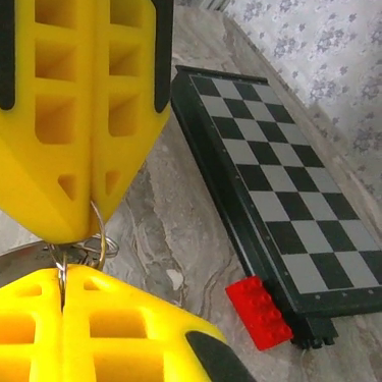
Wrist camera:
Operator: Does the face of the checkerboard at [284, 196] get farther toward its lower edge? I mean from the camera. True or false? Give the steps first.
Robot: Normal (right, down, forward): (0.52, -0.52, -0.67)
Result: false
